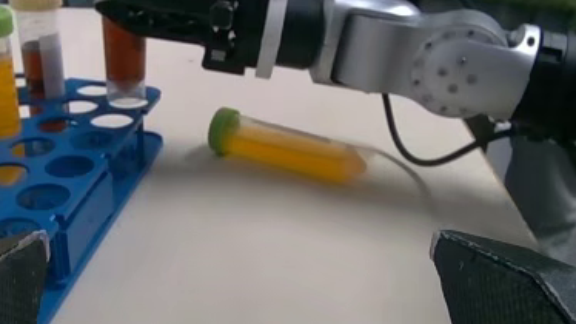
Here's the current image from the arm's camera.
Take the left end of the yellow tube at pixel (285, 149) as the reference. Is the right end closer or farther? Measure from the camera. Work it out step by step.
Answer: Ends: right (364, 171); left (208, 129)
Axis, left to right (right, down, forward): [0.94, 0.27, -0.23]
Result: Closer.
